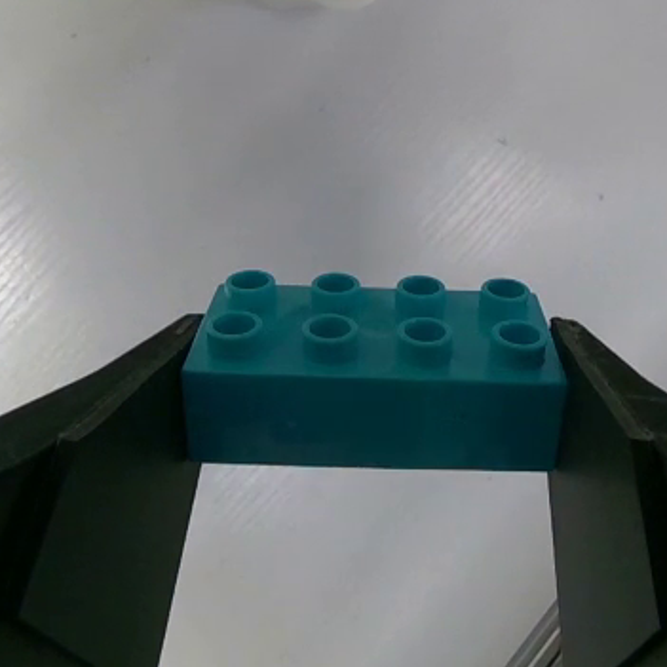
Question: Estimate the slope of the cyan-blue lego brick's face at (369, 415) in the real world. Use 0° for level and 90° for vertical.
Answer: 26°

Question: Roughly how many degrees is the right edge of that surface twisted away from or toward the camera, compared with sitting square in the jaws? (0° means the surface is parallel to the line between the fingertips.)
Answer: Away from the camera by 1°

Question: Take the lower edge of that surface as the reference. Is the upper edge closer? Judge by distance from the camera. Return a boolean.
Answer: True

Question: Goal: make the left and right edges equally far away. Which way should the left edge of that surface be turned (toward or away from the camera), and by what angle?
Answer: Turn it toward the camera by 2°

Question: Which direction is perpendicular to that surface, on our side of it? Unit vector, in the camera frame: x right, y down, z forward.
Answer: [-0.07, 0.49, -0.87]

